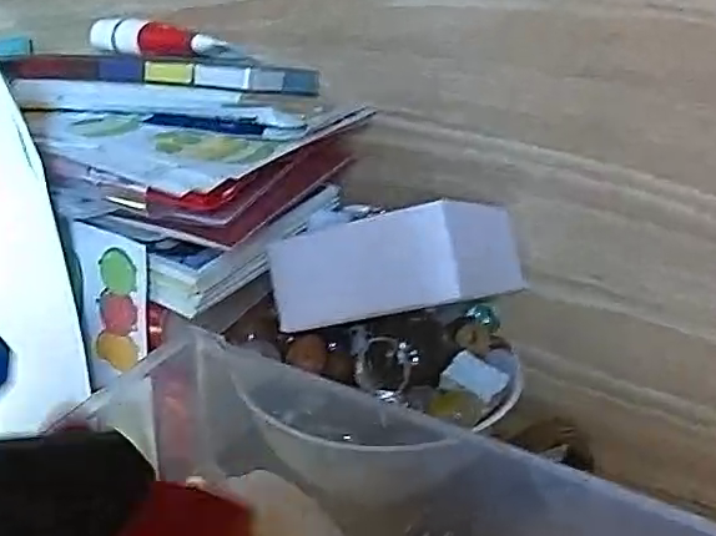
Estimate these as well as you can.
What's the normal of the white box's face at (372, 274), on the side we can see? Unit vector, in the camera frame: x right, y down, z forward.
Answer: [-0.47, 0.11, -0.88]
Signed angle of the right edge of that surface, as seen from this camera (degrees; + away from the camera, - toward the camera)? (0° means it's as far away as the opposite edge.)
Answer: -27
